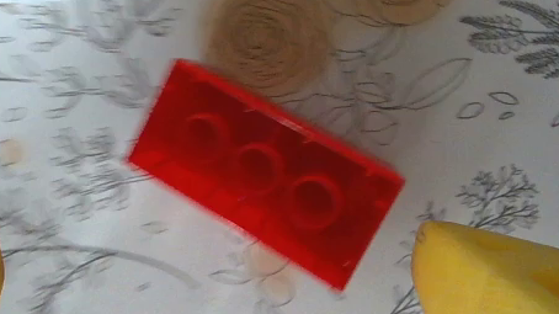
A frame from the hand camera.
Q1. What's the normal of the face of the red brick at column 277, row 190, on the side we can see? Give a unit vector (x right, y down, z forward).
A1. x=-0.12, y=0.16, z=-0.98

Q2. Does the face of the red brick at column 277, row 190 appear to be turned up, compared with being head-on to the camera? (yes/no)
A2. No.

